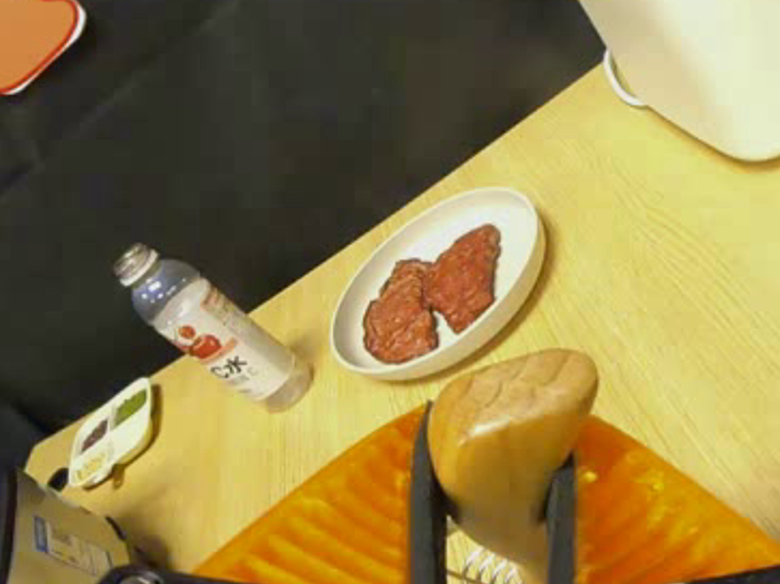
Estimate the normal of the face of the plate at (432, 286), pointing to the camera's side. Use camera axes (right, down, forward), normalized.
(-0.63, -0.61, -0.48)
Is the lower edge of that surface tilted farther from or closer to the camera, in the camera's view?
closer
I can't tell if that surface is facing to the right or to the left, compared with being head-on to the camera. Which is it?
left
